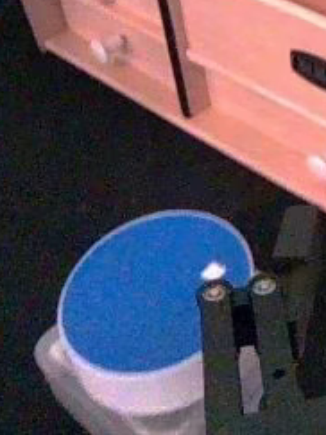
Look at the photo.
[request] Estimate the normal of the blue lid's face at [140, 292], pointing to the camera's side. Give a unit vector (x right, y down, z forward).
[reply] (-0.19, -0.65, -0.74)
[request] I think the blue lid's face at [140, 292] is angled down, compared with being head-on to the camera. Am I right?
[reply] No
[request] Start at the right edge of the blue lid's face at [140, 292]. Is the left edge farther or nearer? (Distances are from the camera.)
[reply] Farther
